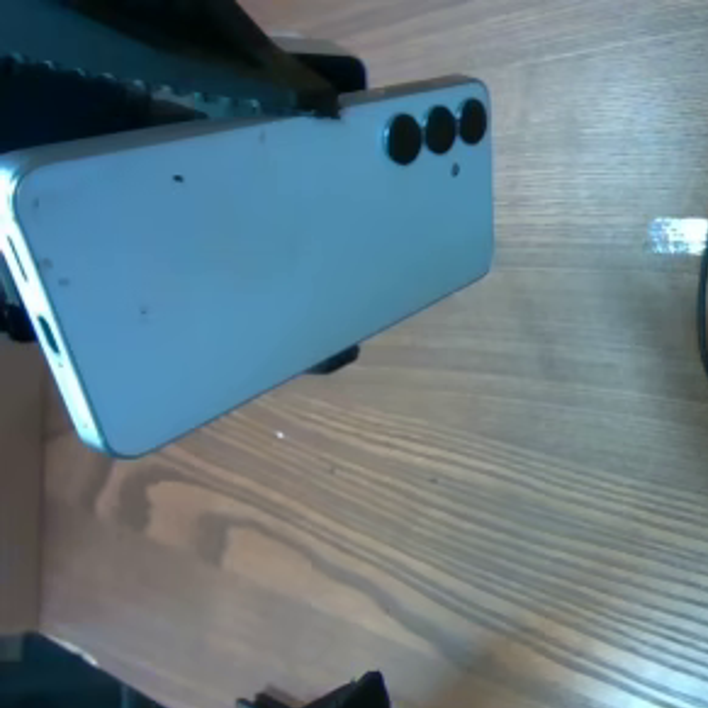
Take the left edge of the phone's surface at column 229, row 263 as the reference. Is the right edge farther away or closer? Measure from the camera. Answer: Farther away
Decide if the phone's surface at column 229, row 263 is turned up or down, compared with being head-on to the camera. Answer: Down
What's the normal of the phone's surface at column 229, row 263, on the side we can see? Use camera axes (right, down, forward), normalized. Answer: (0.71, 0.27, -0.65)
